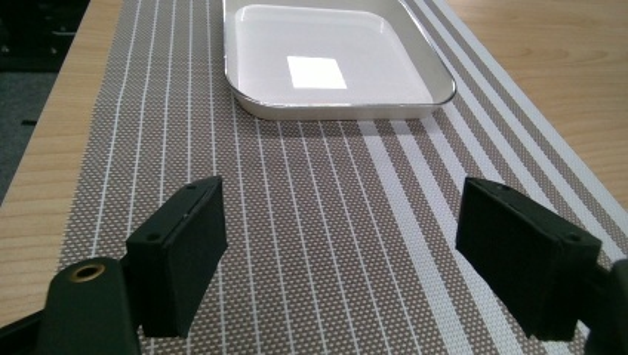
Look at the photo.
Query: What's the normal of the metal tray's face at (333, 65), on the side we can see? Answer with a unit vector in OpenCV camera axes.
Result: [0.15, -0.58, -0.80]
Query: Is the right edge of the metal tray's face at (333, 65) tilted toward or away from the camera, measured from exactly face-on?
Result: Away.
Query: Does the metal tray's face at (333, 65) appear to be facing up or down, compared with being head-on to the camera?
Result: Up.
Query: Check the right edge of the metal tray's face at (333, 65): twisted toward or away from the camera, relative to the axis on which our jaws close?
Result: Away.
